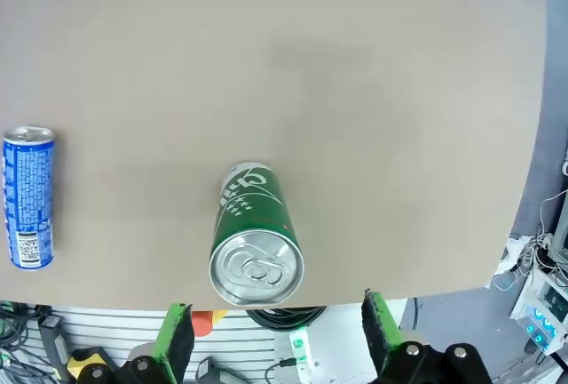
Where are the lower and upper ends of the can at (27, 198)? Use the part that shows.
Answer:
(32, 269) and (30, 126)
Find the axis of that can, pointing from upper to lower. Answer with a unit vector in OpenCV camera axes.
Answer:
x=-0.31, y=0.90, z=0.30
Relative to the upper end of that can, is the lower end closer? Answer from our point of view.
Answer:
no
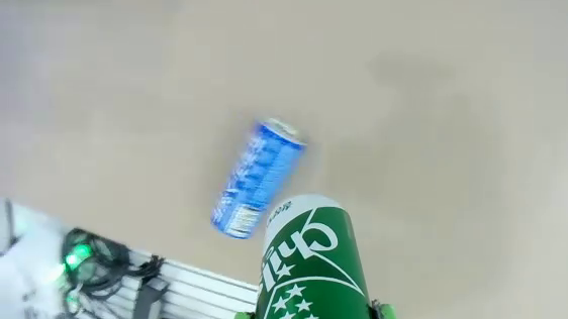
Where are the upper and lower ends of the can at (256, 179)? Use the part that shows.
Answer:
(288, 125) and (226, 234)
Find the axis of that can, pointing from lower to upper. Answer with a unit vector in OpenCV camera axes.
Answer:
x=0.49, y=-0.84, z=-0.24
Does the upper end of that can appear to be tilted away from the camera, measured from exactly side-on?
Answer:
no
